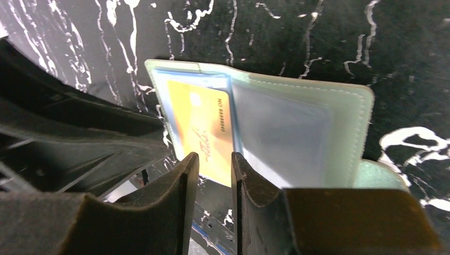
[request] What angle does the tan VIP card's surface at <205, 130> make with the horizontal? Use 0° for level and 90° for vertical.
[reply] 3 degrees
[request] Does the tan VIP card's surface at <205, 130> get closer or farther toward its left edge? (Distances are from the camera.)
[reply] Farther
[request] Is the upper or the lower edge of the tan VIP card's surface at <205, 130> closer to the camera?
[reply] The upper edge
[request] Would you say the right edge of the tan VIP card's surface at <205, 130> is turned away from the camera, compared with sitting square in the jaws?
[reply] No
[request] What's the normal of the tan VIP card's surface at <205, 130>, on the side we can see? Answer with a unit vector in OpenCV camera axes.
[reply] (-0.57, 0.49, -0.66)
